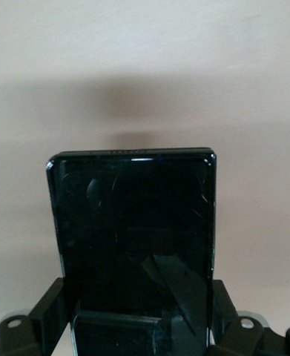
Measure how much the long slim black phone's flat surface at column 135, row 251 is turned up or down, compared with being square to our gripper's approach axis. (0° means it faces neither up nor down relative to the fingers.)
Down by 10 deg

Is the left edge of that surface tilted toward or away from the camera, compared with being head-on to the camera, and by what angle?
Away from the camera by 6 deg

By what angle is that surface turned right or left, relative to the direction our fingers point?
Left by 1 deg

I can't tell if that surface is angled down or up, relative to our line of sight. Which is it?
Down

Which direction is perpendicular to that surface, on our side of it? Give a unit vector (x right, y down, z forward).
(-0.06, 0.25, -0.97)

